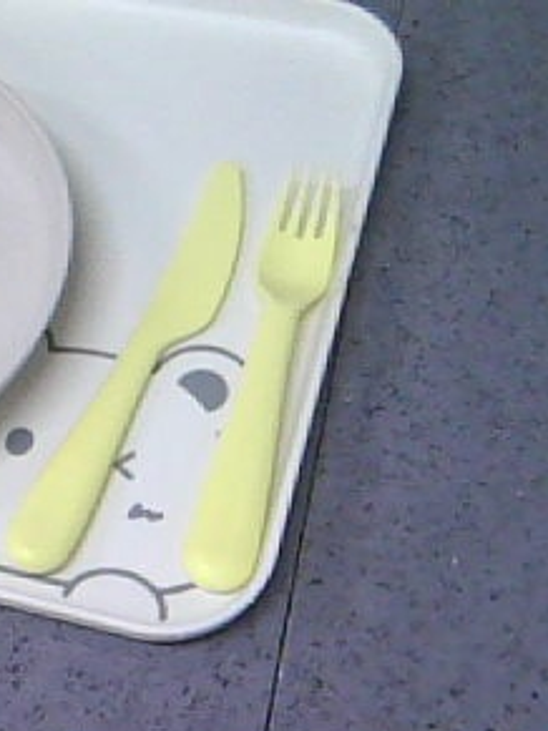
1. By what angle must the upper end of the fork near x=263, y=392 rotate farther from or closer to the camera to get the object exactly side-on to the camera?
turn it 37 degrees closer to the camera
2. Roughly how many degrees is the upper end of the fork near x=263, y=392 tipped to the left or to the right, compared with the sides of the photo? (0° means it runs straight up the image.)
14 degrees to the right
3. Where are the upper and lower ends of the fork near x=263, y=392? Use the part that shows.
x=316, y=179 and x=213, y=591
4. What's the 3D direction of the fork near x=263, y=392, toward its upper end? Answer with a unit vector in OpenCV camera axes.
[0.18, -0.78, 0.61]
